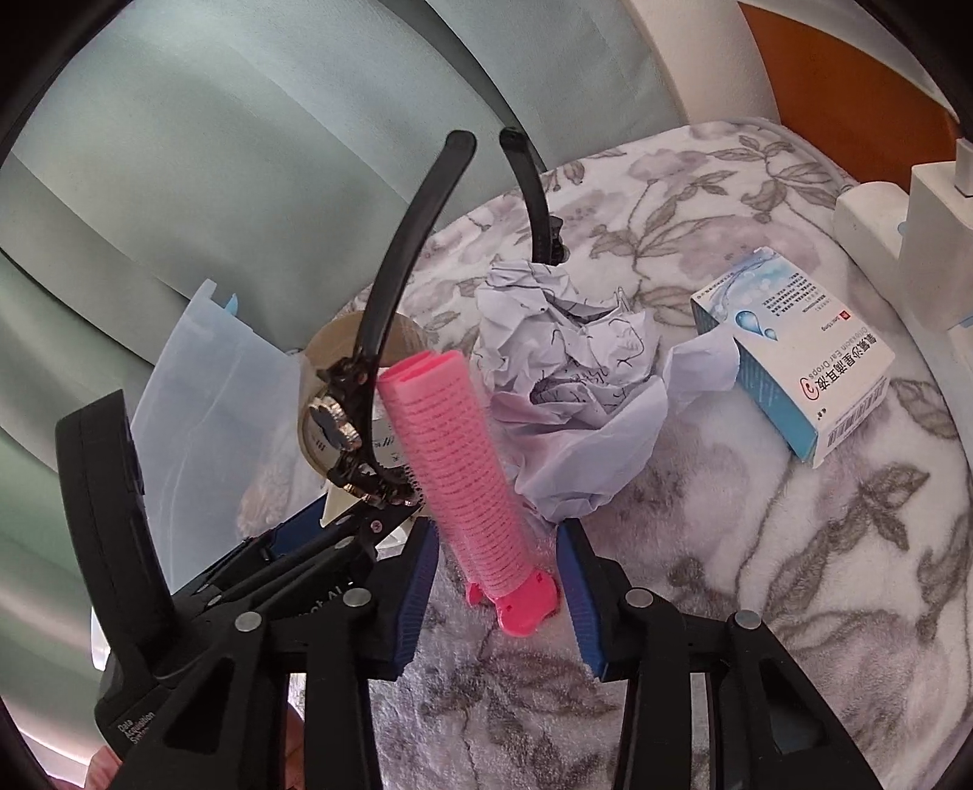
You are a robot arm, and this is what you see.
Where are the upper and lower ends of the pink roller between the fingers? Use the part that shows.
(410, 357) and (532, 633)
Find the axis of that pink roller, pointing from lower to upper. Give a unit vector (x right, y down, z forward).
[-0.29, -0.86, -0.42]
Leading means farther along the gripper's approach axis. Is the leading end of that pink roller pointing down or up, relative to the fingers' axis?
down
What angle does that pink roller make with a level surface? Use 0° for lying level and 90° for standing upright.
57 degrees
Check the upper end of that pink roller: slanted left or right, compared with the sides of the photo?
left
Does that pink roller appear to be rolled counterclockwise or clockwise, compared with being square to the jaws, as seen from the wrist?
counterclockwise
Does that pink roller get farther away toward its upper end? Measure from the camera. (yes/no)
no
